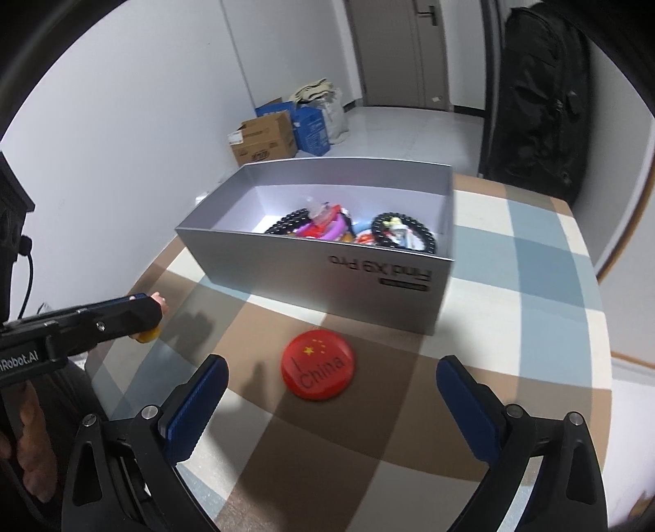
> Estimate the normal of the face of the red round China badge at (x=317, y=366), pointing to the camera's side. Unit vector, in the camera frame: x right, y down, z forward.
[-0.19, -0.64, -0.74]
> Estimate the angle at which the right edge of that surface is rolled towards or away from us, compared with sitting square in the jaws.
10 degrees towards us
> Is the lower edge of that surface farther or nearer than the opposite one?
Nearer
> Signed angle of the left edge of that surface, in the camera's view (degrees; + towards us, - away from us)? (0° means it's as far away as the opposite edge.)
-14
